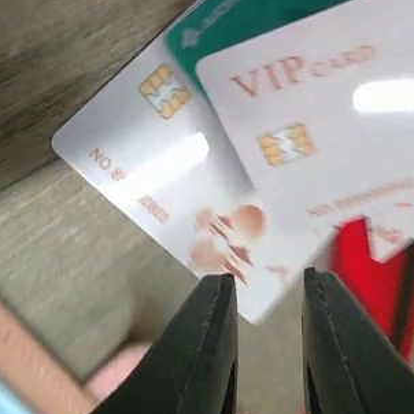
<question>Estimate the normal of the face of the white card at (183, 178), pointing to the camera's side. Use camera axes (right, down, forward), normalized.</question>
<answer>(0.44, 0.39, -0.81)</answer>
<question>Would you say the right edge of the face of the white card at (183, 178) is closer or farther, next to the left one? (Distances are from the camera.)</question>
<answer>Farther</answer>
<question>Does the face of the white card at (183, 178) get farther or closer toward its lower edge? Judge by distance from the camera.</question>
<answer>Farther</answer>
